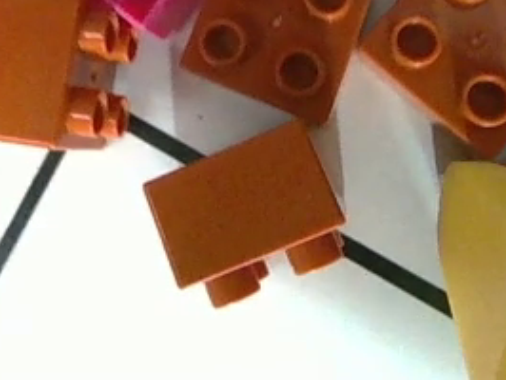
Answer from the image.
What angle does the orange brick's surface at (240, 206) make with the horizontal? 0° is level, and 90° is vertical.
1°

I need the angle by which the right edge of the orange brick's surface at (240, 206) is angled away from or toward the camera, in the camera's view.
toward by 7°

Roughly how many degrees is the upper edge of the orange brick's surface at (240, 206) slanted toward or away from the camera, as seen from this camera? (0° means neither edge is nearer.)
toward by 4°

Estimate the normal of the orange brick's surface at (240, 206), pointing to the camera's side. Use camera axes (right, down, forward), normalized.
(-0.11, 0.06, -0.99)

